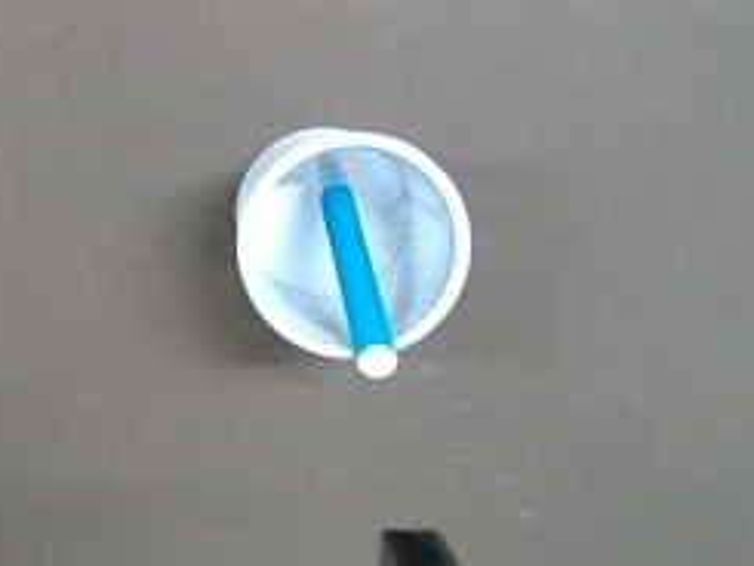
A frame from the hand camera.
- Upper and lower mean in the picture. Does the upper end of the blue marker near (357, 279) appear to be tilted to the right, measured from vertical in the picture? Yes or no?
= no
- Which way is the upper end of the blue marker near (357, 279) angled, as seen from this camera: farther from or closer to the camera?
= farther from the camera
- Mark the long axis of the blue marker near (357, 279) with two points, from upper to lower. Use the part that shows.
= (333, 183) and (381, 377)
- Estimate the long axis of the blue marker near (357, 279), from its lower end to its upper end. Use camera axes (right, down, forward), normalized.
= (-0.18, -0.72, 0.68)
